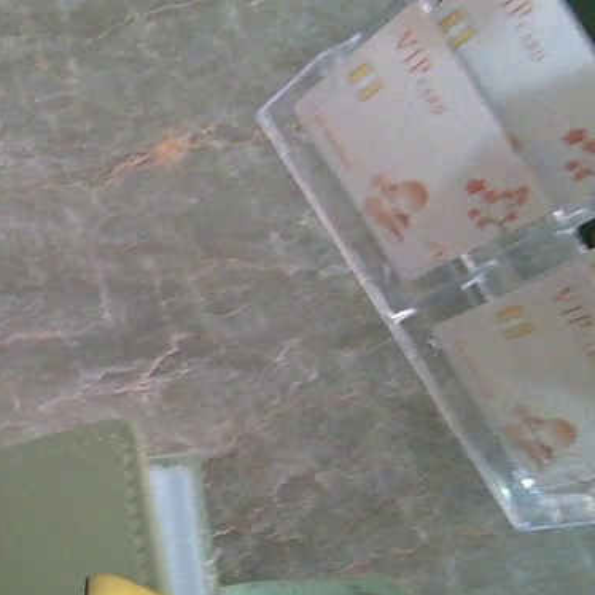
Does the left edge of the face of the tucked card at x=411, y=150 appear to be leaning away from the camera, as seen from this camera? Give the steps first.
Normal (right, down, forward): [-0.41, 0.31, -0.86]
Result: Yes.
